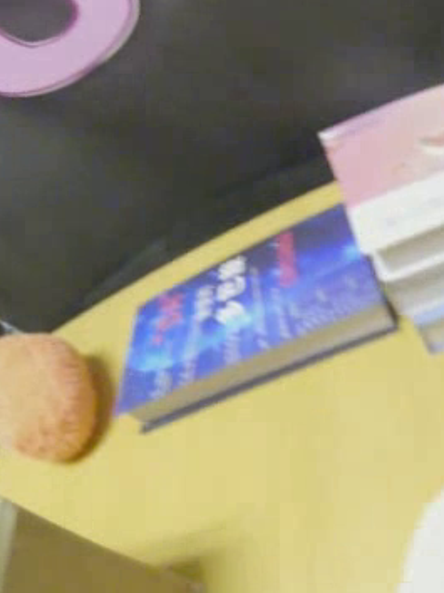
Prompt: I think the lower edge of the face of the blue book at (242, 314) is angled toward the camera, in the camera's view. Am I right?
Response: yes

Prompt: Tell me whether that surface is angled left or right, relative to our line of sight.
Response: left

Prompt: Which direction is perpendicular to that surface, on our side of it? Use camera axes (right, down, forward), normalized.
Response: x=-0.60, y=-0.66, z=-0.46

